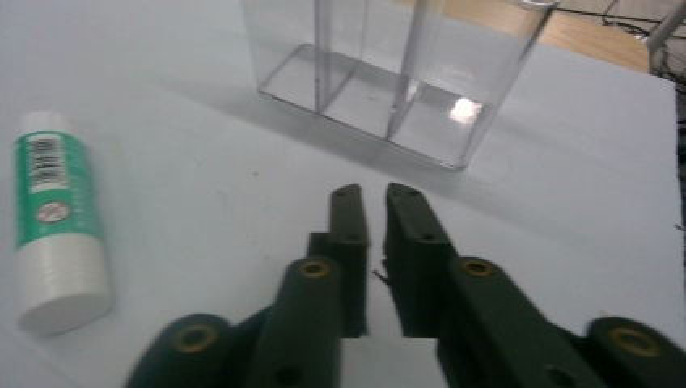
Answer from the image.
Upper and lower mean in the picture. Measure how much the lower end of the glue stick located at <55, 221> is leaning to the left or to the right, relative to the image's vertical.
5 deg to the right.
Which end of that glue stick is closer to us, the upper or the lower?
The lower end.
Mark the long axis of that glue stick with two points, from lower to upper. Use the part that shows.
<64, 330> and <46, 111>
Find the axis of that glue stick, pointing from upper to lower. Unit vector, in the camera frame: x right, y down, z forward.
x=0.46, y=0.76, z=-0.47
